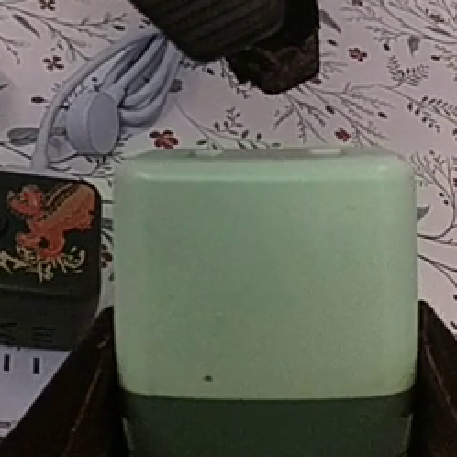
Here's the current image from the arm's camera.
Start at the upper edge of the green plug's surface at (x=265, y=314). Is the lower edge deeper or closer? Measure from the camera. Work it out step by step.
Normal (right, down, forward): [-0.08, 0.20, -0.98]
Result: Deeper.
